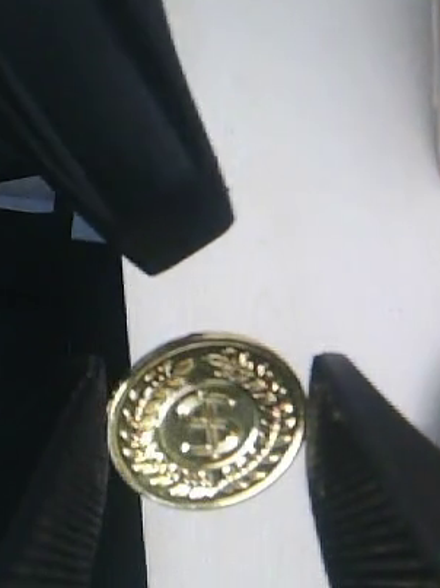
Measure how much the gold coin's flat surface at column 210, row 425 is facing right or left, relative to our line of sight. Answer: 1° left
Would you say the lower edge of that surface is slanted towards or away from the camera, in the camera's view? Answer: away
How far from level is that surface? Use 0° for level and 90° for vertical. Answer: 29°
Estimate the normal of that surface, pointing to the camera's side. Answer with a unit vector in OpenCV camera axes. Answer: x=0.00, y=0.22, z=-0.98
